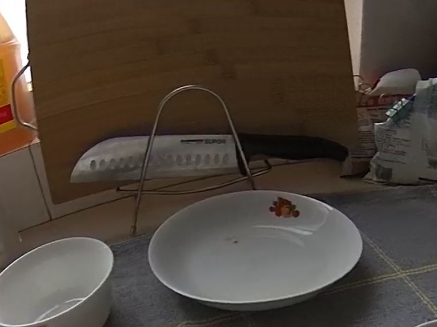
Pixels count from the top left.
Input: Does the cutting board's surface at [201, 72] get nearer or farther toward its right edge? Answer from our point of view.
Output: Farther
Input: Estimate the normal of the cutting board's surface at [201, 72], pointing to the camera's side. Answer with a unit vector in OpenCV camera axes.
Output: [0.21, 0.00, -0.98]
